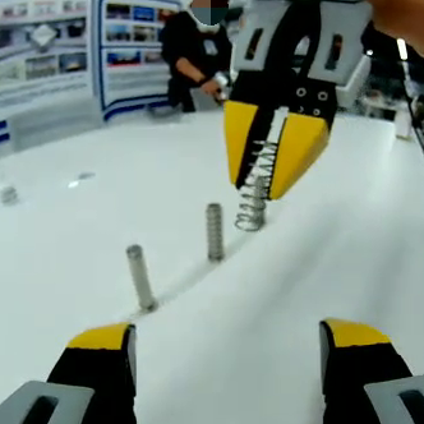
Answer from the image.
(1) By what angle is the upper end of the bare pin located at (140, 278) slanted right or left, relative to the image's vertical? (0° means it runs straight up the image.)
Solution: left by 14°
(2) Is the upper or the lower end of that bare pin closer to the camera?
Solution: the upper end
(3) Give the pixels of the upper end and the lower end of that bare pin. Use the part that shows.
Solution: (132, 244) and (149, 312)
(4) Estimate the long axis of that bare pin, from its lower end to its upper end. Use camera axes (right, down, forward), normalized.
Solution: x=-0.03, y=-0.88, z=-0.47
